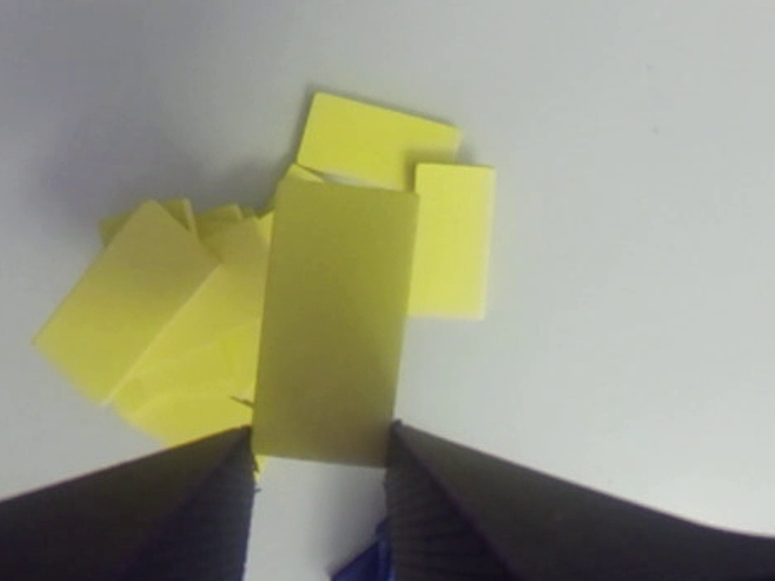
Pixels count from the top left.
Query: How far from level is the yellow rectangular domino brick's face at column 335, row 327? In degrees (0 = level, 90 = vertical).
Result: 3°
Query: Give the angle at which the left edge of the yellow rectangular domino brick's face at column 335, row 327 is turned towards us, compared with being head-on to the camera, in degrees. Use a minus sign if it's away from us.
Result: 0
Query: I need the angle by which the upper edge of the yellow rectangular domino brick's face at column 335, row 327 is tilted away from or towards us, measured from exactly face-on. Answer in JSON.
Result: {"direction": "towards", "degrees": 7}
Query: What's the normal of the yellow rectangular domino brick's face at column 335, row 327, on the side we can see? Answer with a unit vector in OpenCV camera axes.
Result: (0.08, 0.06, -1.00)
